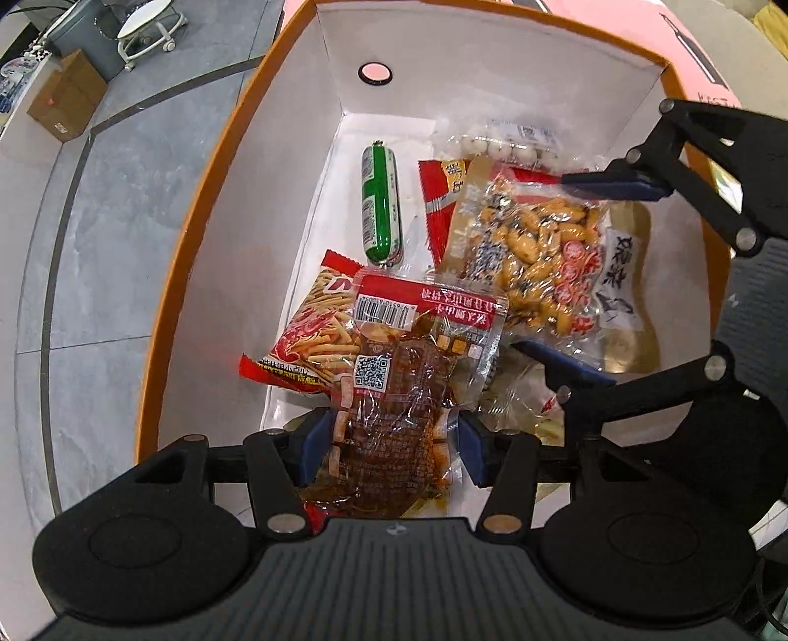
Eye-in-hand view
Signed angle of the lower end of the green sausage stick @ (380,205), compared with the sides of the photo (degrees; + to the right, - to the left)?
3
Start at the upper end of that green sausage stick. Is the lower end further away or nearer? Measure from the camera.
nearer
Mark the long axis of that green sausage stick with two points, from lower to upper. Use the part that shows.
(384,269) and (377,141)
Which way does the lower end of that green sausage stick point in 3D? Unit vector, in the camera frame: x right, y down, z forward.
(0.06, 0.98, -0.21)
